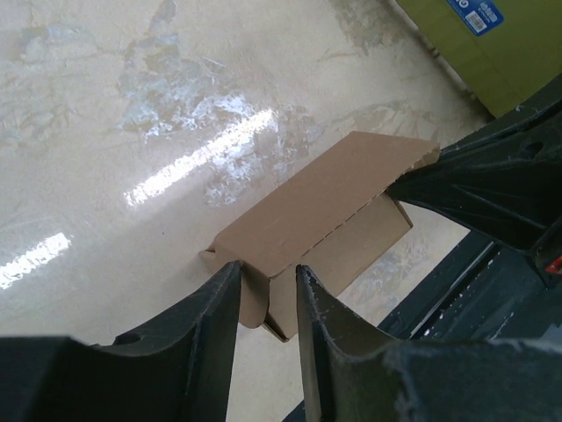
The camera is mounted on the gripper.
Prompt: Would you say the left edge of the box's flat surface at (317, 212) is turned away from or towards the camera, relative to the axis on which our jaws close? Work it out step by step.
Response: Normal (right, down, forward): [-0.38, -0.74, -0.56]
Line between the fingertips: [1.00, 0.00, 0.00]
Result: Away

